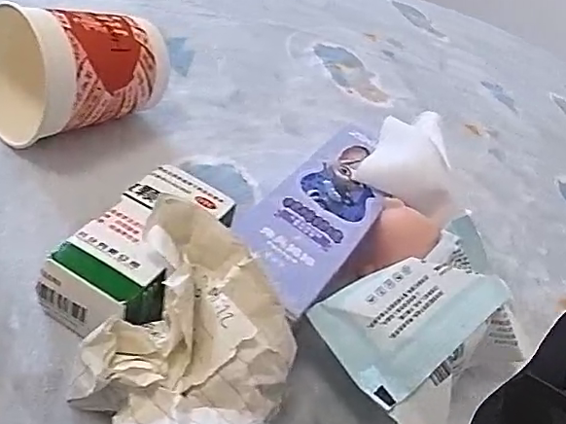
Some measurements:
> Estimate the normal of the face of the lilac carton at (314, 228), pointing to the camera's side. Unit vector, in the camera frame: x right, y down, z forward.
[0.33, -0.73, -0.60]
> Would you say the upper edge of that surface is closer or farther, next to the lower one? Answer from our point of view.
farther
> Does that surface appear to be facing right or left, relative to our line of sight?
right
